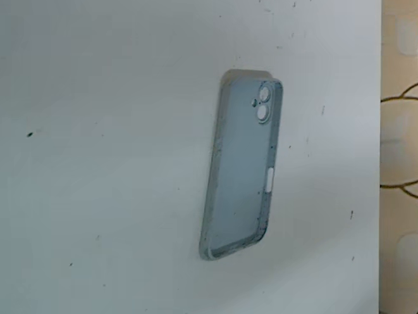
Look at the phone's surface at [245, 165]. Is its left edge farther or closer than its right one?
closer
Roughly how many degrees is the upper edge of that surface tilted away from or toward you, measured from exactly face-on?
2° toward me
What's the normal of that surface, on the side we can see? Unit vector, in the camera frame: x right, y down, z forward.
(0.74, 0.03, -0.67)
